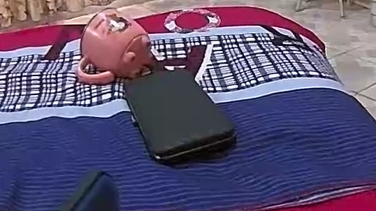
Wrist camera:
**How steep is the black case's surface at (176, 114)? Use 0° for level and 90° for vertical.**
2 deg.

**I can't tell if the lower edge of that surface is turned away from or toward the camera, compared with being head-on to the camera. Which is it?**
Toward.

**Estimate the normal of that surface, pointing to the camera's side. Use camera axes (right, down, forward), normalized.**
x=-0.11, y=-0.86, z=-0.51

